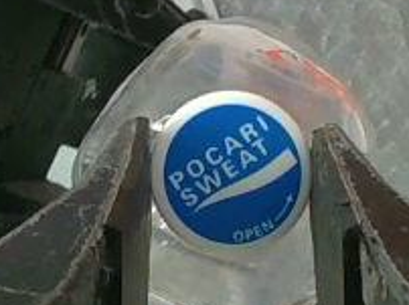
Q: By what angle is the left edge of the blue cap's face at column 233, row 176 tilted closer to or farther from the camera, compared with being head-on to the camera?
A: 0°
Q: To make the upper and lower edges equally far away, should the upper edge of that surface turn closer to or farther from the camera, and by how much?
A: Turn it farther from the camera by 4°
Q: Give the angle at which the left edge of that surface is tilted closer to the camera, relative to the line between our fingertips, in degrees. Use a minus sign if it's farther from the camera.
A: 1
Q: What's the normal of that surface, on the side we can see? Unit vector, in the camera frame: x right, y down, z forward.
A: [-0.03, 0.05, -1.00]
